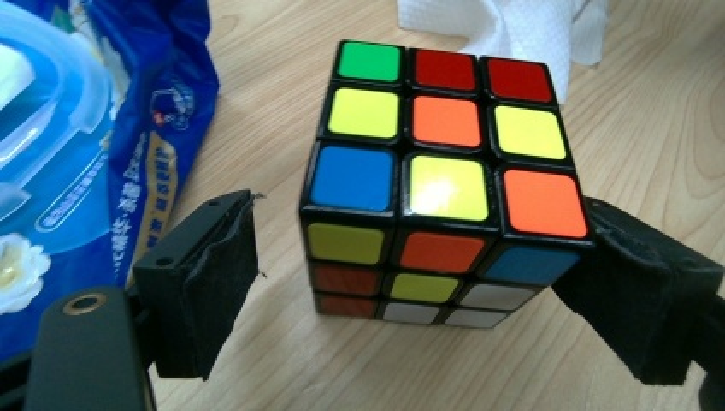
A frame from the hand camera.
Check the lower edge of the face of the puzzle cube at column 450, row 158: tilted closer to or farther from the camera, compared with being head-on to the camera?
Closer to the camera

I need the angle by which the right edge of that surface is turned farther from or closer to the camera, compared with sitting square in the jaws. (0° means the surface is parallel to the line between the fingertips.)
Farther from the camera by 5 degrees

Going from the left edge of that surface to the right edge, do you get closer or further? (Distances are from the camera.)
Further

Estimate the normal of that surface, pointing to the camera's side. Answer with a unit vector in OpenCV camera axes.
[0.09, -0.50, -0.86]

